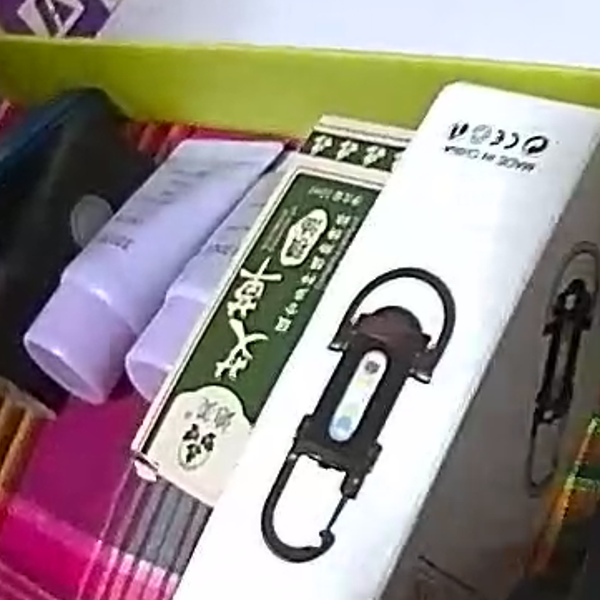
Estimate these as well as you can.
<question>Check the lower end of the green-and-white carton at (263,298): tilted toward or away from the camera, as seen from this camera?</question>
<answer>Toward</answer>
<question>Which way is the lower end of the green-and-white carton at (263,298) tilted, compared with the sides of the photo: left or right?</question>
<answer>Left</answer>
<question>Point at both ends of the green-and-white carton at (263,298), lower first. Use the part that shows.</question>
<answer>(167,488) and (370,112)</answer>
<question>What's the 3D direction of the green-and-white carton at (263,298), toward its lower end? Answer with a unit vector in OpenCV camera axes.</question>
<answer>(-0.47, 0.85, -0.25)</answer>
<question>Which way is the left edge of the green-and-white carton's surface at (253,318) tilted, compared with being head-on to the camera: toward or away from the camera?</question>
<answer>Away</answer>
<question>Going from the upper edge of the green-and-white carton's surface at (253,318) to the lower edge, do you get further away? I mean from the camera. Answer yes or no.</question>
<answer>No</answer>
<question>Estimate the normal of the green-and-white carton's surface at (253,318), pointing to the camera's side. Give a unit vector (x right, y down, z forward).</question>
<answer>(-0.53, -0.50, -0.68)</answer>
